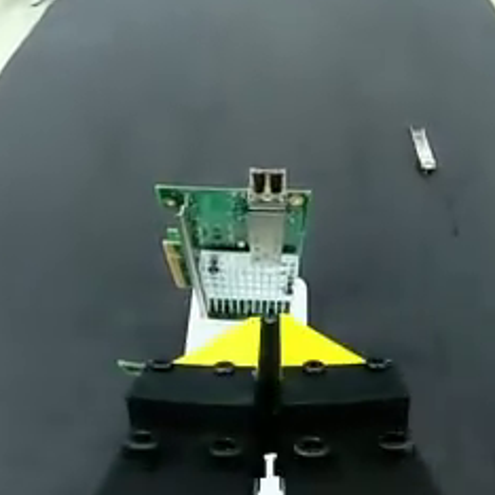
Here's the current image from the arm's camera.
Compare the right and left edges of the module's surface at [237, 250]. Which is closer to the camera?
Right
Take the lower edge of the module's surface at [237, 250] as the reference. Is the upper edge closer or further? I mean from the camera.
Closer
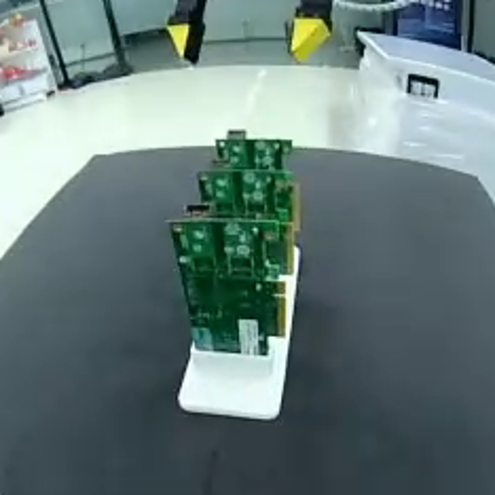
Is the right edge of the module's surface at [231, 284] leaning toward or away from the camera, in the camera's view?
Toward
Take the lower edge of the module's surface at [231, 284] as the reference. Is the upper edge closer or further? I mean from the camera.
Closer
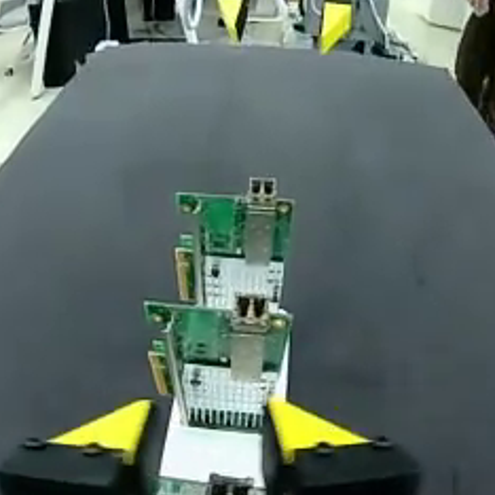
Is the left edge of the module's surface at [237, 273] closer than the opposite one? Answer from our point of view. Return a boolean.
False
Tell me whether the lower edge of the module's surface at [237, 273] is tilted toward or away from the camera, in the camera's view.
Away
